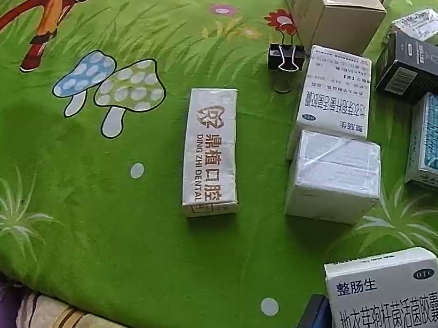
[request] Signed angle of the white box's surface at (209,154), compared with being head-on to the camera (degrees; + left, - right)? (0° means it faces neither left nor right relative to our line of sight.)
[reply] 3
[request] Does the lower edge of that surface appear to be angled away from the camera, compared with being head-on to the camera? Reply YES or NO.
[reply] NO
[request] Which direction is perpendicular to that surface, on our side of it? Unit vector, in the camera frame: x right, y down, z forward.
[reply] [-0.02, -0.46, -0.89]
